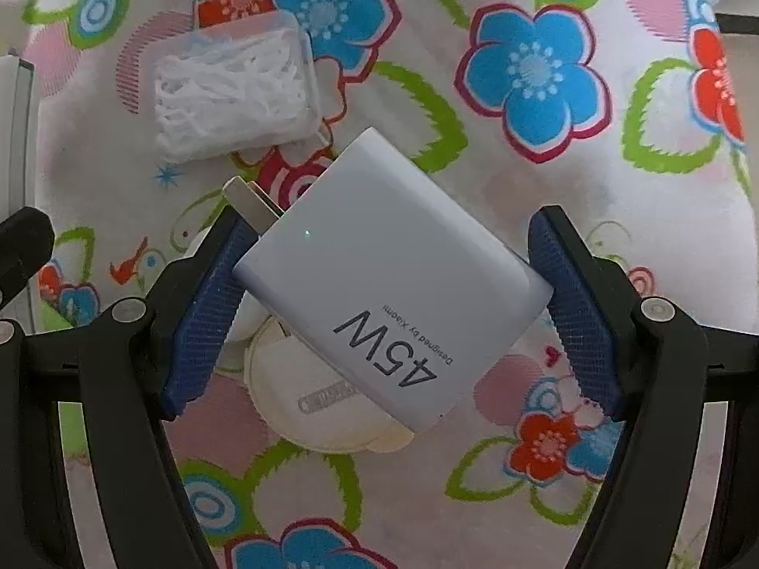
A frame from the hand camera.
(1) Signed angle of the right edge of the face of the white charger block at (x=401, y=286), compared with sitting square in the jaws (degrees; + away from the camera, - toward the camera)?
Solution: -1
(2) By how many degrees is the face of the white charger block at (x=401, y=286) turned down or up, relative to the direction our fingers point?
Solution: Up by 32°.
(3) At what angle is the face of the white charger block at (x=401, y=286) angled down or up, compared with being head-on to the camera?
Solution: Down by 6°.
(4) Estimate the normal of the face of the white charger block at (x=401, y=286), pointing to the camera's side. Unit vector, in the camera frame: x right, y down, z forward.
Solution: (-0.04, 0.10, -0.99)
